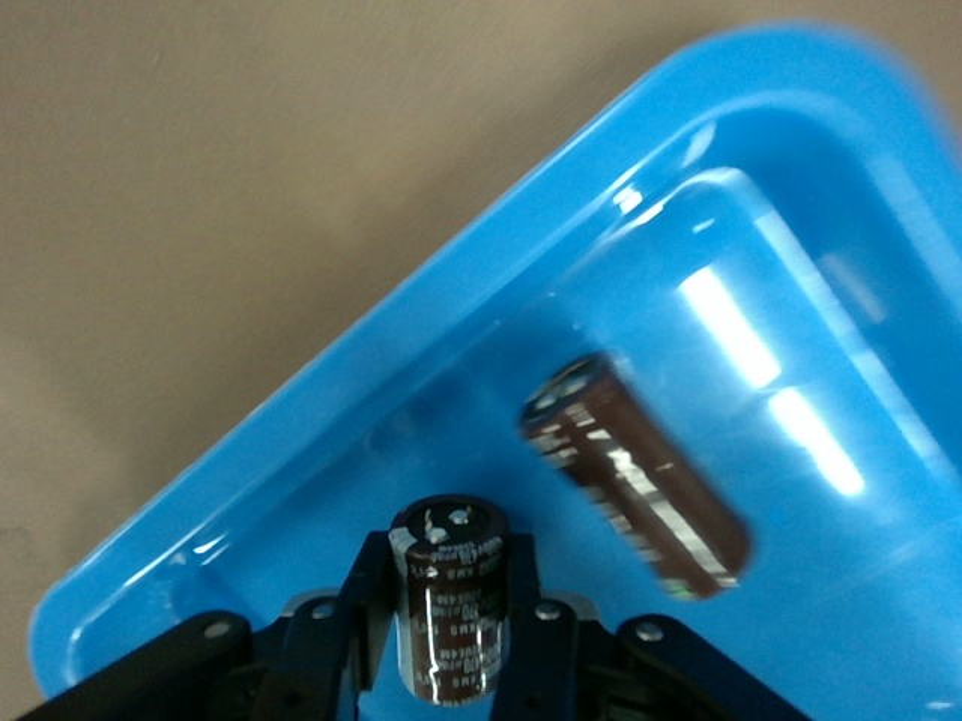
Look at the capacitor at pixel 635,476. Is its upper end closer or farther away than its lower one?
closer
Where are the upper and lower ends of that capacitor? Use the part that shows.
551,378 and 730,588
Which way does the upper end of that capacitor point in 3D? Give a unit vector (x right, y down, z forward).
[-0.65, -0.74, -0.16]
